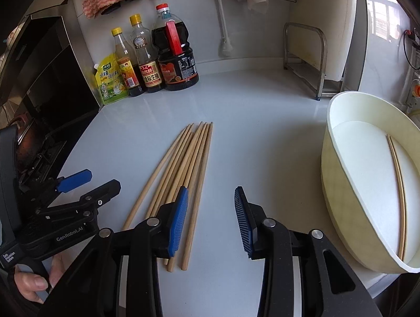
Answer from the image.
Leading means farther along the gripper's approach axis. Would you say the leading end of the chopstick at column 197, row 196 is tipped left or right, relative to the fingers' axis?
right

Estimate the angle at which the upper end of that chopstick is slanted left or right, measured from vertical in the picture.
11 degrees right

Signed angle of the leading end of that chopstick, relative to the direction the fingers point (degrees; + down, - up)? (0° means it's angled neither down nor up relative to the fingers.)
-35

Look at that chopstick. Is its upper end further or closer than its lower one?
further

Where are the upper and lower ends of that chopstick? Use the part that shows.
column 212, row 122 and column 184, row 270

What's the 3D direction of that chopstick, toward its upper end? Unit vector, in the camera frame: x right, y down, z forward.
x=0.13, y=-0.77, z=0.62

